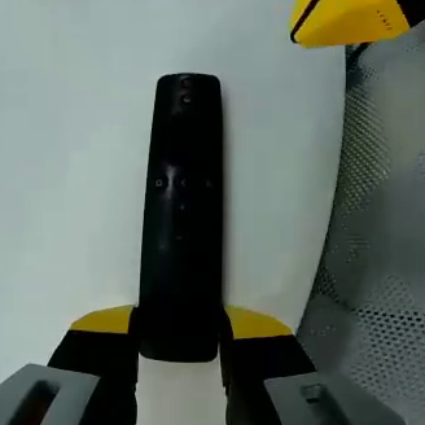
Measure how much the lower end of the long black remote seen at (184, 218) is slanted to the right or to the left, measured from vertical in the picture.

left by 2 degrees

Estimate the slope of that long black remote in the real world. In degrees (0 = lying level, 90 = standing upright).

3 degrees

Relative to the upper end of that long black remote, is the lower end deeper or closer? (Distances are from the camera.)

closer

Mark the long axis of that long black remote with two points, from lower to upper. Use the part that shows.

(180, 361) and (188, 73)

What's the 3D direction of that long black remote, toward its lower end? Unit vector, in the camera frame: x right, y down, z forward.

[-0.01, 0.99, -0.14]

